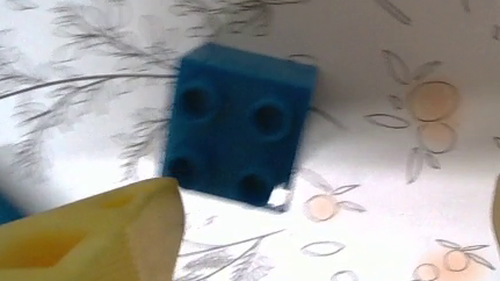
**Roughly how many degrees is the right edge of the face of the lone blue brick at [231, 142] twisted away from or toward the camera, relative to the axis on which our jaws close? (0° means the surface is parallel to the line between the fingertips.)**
0°.

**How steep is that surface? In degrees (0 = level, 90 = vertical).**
3°.

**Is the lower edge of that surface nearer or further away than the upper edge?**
Further away.

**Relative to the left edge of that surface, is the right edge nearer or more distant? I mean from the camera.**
Nearer.

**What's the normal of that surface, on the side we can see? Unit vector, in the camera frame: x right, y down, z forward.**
[-0.17, 0.38, -0.91]

